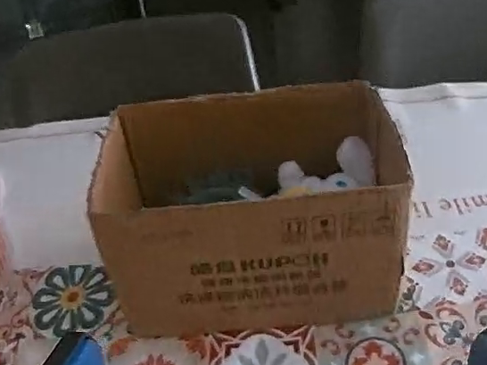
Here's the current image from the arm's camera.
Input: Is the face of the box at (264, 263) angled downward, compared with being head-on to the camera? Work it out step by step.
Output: Normal (right, down, forward): [0.01, 0.62, -0.78]
Result: yes
